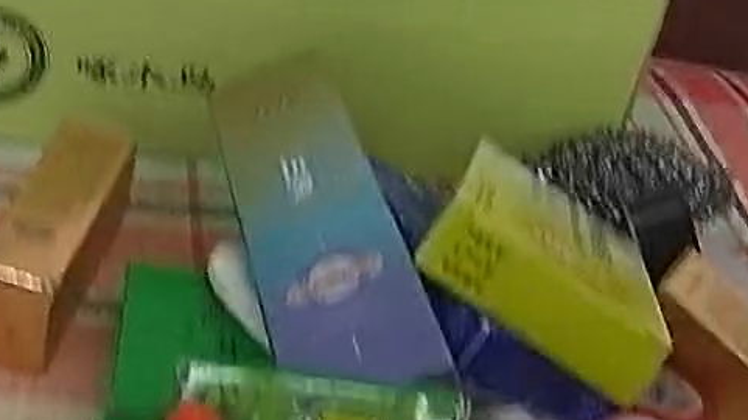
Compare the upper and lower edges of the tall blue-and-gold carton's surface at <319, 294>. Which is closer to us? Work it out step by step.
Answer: Normal (right, down, forward): (-0.30, -0.70, -0.65)
Result: lower
